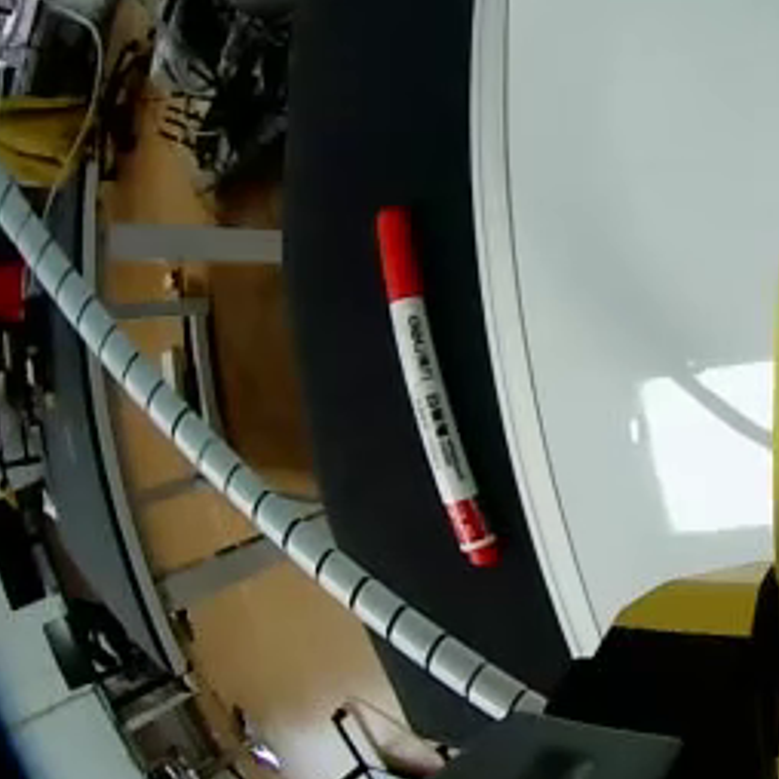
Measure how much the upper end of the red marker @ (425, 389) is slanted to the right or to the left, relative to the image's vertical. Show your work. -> Ends: upper (391, 207); lower (485, 565)
Result: 15 degrees to the left
